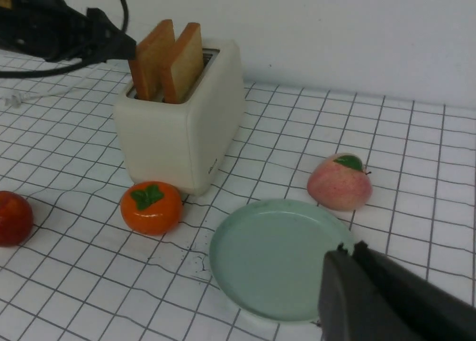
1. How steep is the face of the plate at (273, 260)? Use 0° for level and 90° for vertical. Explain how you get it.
Normal (right, down, forward): [-0.07, -0.72, -0.69]
Up: [-0.09, -0.72, -0.68]
Result: 1 degree
